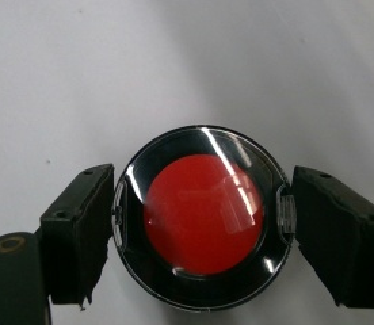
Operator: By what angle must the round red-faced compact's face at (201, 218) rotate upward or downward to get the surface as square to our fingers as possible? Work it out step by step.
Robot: Normal (right, down, forward): (0.01, -0.16, -0.99)
Fingers: (-0.05, -0.31, 0.95)
Result: Turn it down by 27°.
